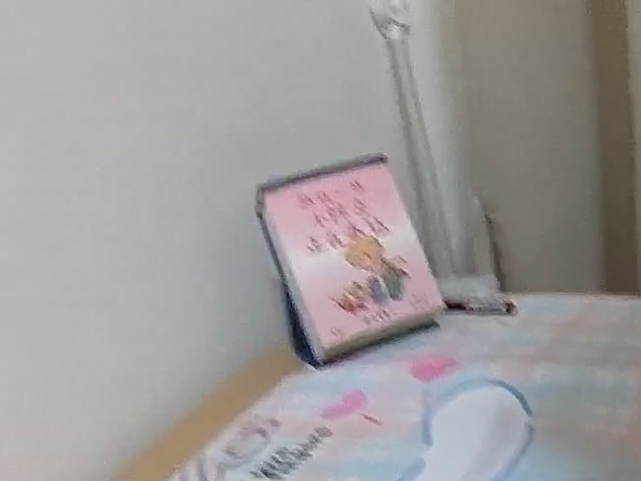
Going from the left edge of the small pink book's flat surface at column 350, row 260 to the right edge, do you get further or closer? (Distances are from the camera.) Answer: further
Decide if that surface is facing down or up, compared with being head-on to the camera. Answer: up
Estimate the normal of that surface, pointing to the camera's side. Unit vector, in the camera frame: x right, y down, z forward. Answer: x=0.12, y=-0.41, z=-0.90
